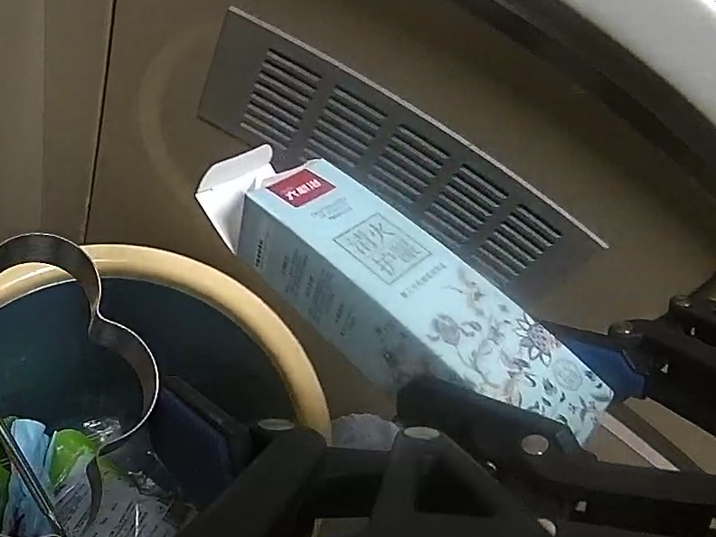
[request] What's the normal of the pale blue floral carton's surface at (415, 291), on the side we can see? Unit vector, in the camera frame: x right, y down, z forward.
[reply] (0.24, -0.69, -0.68)
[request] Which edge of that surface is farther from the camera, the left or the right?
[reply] right
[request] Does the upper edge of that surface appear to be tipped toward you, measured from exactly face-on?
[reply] no
